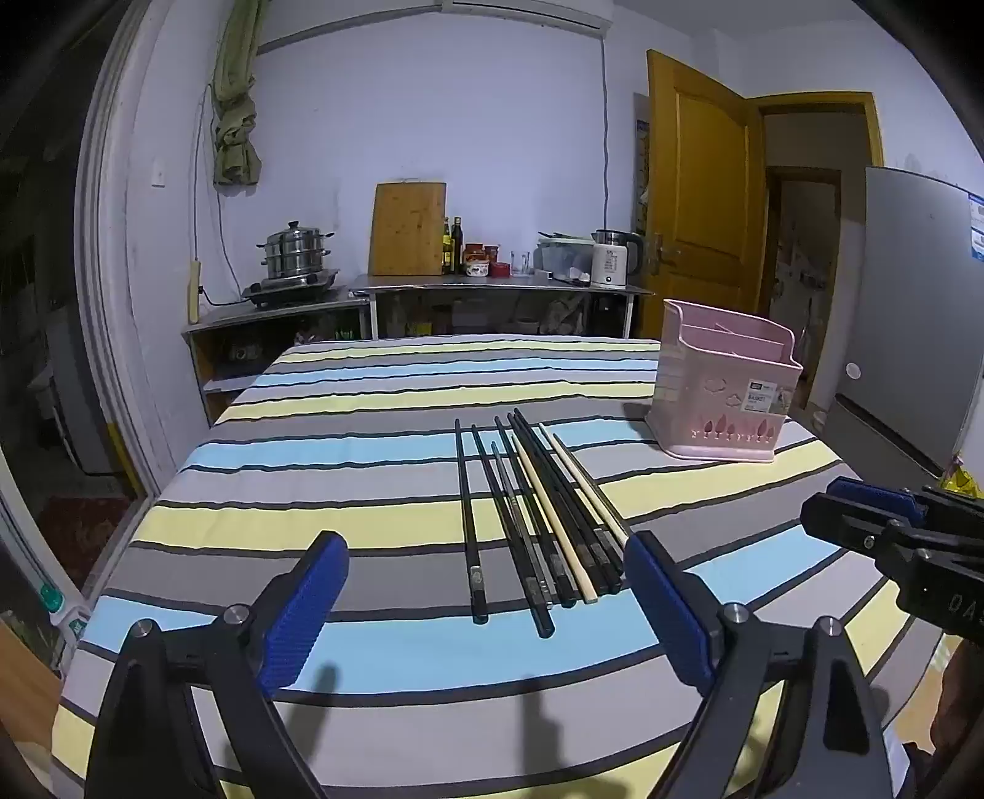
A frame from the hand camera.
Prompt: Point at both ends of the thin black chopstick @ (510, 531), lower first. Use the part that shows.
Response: (549, 637) and (472, 425)

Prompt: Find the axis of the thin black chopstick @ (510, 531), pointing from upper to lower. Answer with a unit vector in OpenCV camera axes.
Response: x=0.21, y=0.40, z=-0.89

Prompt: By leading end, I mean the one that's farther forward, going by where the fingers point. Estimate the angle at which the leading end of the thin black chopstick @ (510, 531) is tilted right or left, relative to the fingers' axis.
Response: 11° left

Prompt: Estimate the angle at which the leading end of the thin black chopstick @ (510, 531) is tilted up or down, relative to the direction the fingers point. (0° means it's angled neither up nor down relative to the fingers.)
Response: 13° up

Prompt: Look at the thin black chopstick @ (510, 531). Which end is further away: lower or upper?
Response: the upper end

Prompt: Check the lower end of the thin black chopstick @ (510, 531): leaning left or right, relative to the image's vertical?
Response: right

